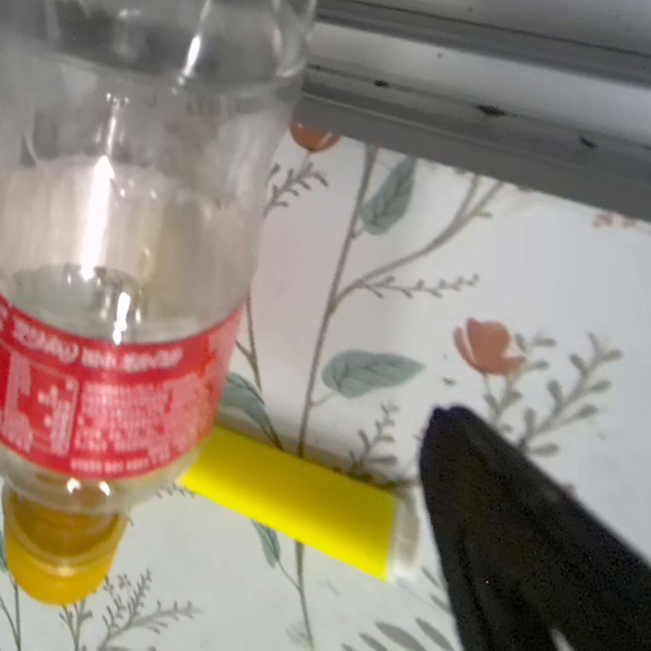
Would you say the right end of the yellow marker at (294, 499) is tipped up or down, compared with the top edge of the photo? down
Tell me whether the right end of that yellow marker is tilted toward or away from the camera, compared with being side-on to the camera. toward
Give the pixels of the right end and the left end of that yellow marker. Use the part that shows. (417, 557) and (187, 448)
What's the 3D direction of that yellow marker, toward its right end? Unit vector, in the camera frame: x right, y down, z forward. (0.95, 0.23, -0.20)
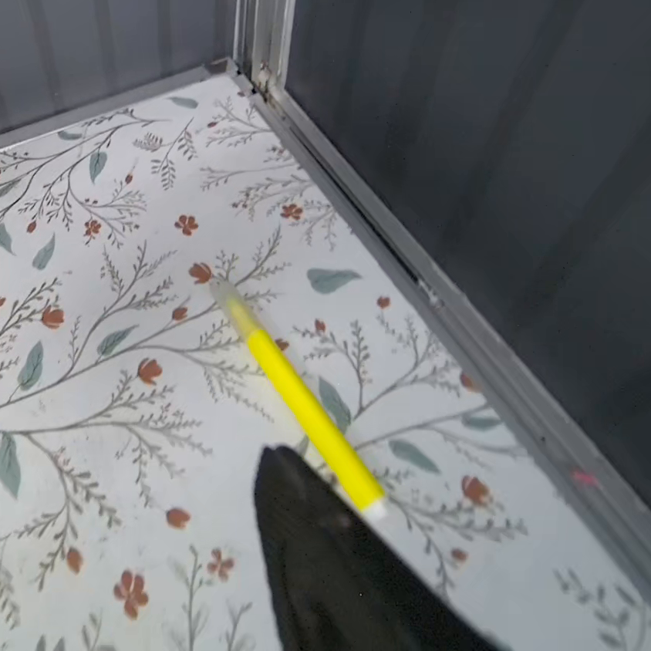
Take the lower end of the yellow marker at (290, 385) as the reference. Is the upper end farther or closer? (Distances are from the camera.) farther
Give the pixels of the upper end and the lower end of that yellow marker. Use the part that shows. (215, 280) and (383, 516)
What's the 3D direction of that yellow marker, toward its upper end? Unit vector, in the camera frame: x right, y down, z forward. (-0.60, -0.74, 0.31)
